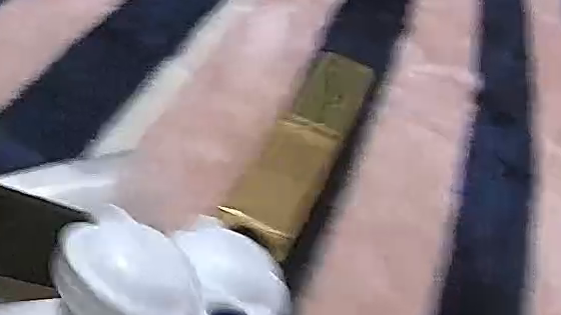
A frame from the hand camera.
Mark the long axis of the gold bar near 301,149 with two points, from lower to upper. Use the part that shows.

249,240 and 349,56

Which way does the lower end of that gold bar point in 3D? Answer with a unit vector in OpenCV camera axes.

(-0.34, 0.56, -0.76)

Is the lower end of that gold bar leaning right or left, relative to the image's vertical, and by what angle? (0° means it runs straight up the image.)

Left by 28 deg

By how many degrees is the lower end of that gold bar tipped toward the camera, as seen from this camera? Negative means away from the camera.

53

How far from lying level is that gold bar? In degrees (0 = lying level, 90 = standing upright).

3 deg

